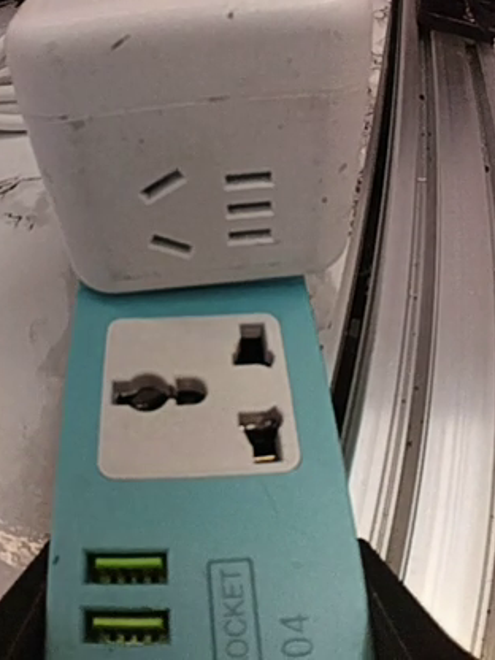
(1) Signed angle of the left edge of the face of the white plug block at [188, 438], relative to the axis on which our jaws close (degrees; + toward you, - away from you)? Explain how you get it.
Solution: Normal (right, down, forward): [0.04, -0.61, -0.79]
Line between the fingertips: [1.00, -0.02, 0.07]
Result: 0
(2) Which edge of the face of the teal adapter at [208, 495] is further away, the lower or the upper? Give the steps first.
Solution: Normal (right, down, forward): [0.03, -0.61, -0.79]
Result: The upper edge.
